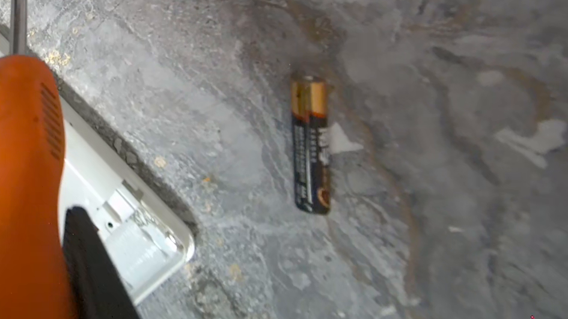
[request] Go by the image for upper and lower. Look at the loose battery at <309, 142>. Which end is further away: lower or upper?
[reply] the lower end
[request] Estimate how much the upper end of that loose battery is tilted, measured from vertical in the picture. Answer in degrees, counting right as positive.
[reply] -2
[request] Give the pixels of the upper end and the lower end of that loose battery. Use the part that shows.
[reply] <307, 75> and <311, 213>
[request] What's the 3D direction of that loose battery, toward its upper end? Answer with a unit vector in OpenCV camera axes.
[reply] [0.06, -0.94, -0.33]
